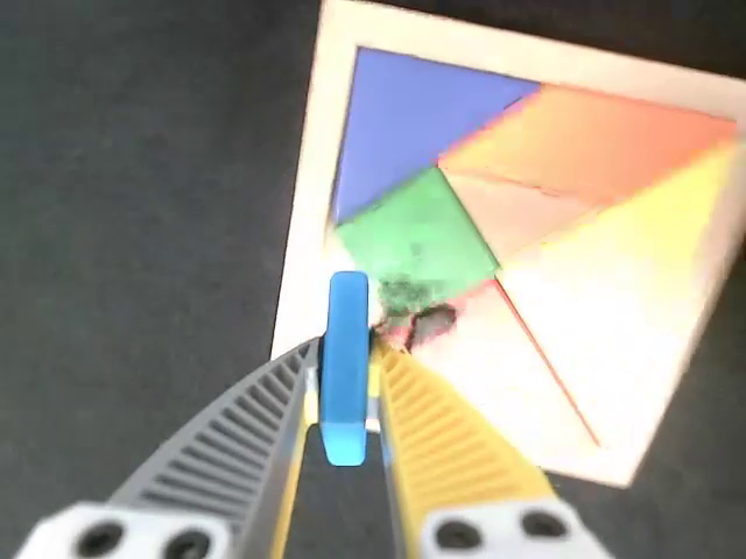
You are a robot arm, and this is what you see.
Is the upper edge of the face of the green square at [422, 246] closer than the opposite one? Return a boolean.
true
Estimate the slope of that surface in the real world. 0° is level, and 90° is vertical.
1°
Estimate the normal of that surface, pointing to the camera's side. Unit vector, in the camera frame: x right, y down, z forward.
x=-0.11, y=0.35, z=-0.93
